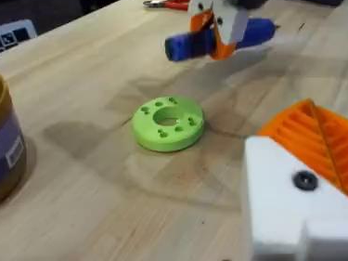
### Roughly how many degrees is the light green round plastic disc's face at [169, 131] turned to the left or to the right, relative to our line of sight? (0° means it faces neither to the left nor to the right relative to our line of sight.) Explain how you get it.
Normal (right, down, forward): [-0.10, -0.73, -0.67]
Result: left by 9°

